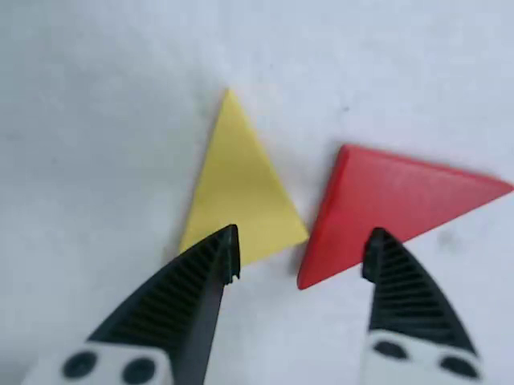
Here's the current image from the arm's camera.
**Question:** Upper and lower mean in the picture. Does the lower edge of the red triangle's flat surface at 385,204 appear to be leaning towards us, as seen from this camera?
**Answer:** No.

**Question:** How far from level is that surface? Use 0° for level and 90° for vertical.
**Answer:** 1°.

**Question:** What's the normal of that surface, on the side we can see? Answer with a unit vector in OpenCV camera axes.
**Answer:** [-0.02, 0.38, -0.92]

